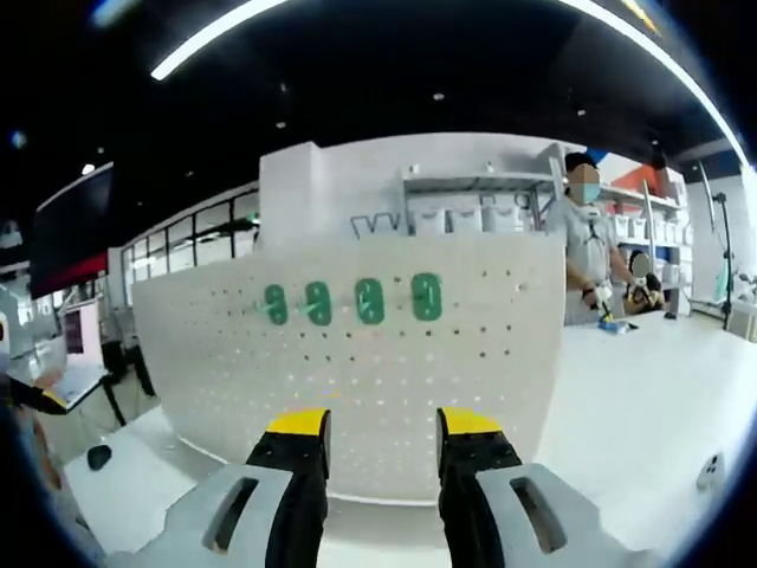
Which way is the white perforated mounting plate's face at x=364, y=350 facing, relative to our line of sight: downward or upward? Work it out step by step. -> Normal (right, down, forward): x=-0.18, y=0.12, z=-0.98
Result: downward
